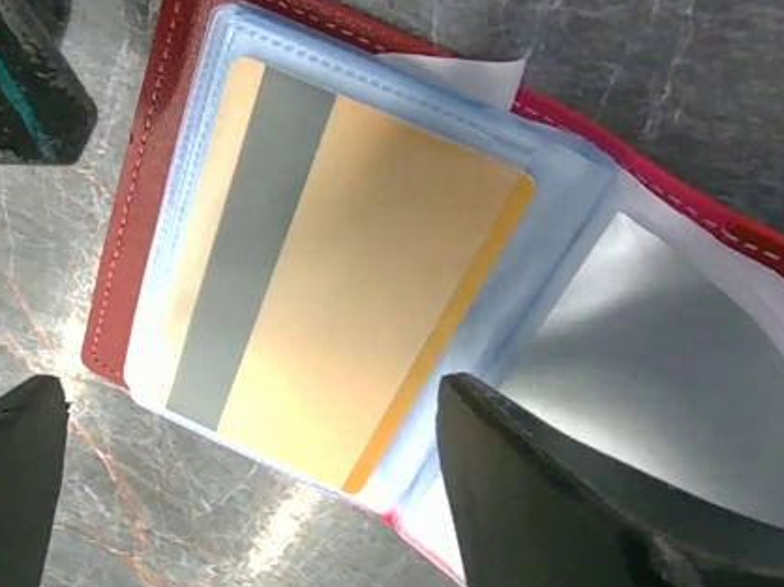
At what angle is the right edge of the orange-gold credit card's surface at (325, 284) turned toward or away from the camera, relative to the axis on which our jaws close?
20° toward the camera

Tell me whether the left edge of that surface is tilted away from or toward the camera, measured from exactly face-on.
away from the camera

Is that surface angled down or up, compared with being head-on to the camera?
down

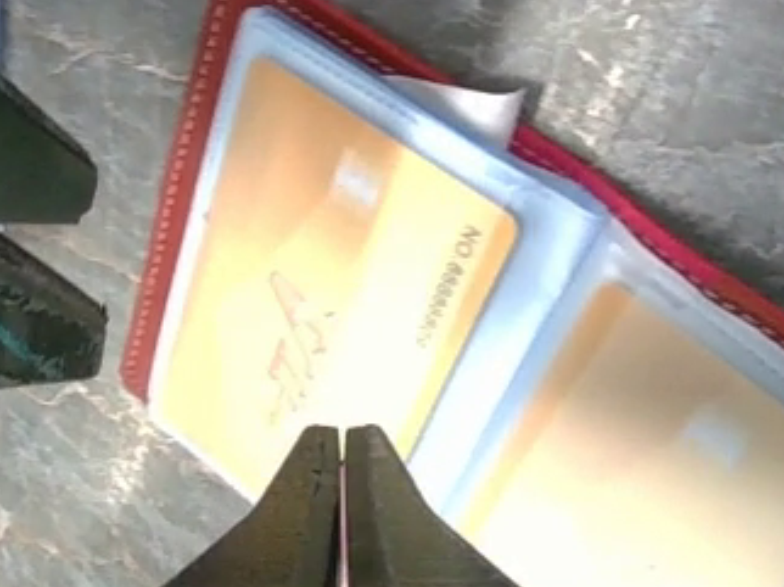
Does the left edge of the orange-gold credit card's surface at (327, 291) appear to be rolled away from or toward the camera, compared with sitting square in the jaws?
away from the camera

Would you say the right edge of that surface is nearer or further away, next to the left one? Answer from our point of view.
nearer

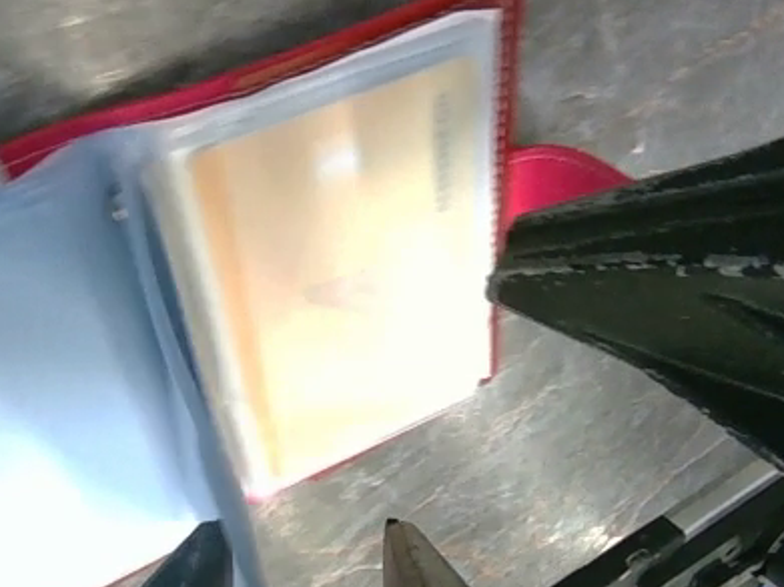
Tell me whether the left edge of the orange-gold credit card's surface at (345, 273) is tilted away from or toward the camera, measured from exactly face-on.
toward the camera

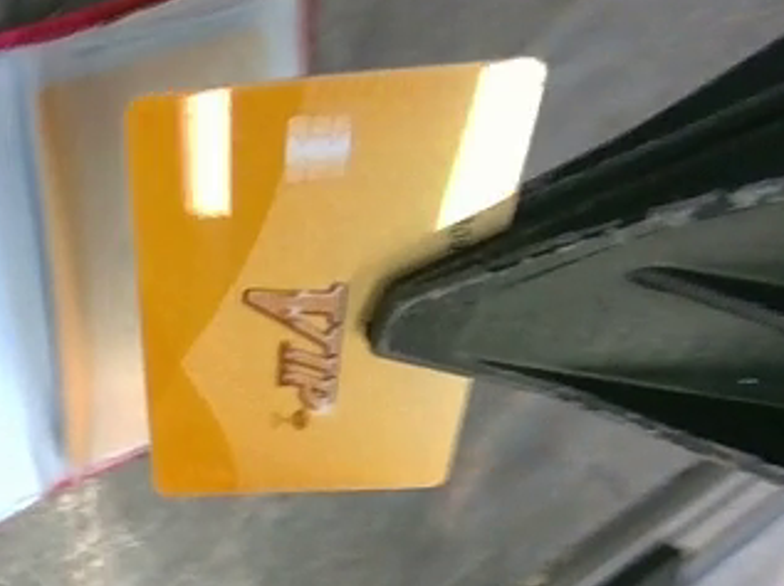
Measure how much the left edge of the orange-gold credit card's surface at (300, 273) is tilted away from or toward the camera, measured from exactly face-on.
10° toward the camera

